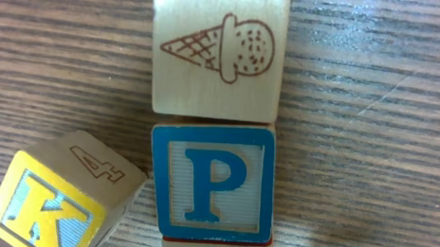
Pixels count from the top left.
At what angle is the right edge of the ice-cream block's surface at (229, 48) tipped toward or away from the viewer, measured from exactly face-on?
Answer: toward by 6 degrees
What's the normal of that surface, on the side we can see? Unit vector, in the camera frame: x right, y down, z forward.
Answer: [-0.13, 0.14, -0.98]
